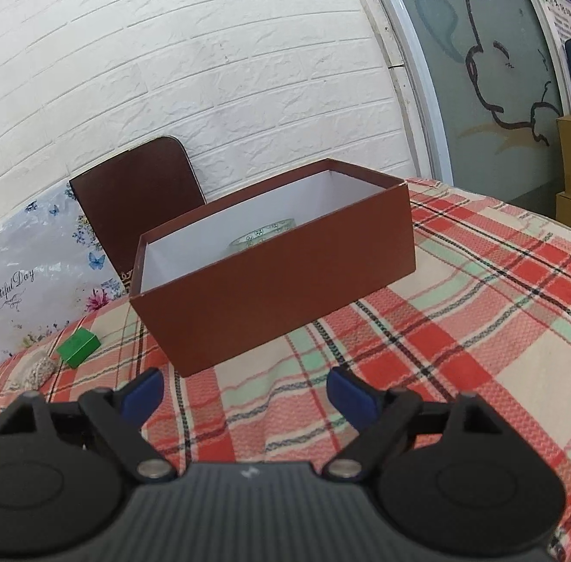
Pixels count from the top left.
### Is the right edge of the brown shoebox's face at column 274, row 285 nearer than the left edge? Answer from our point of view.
No

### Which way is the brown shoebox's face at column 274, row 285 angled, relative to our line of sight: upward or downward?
Down

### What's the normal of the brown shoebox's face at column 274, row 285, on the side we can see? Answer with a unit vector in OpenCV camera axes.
(0.34, 0.47, -0.82)

